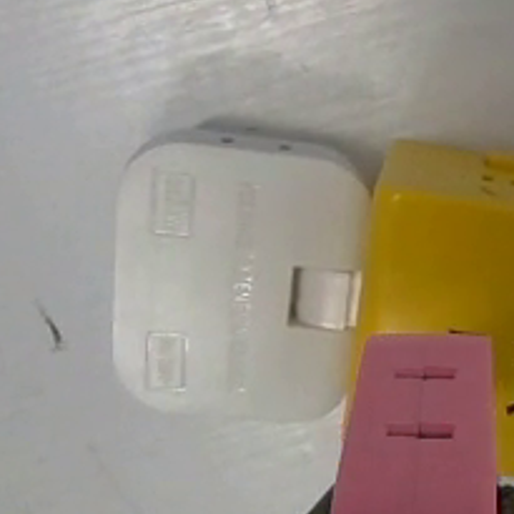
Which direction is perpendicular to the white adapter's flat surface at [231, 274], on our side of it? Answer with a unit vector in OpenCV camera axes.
x=-0.08, y=0.28, z=-0.96
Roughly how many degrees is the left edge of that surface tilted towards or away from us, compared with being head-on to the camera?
away from us by 6°
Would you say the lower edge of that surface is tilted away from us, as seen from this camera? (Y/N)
Y
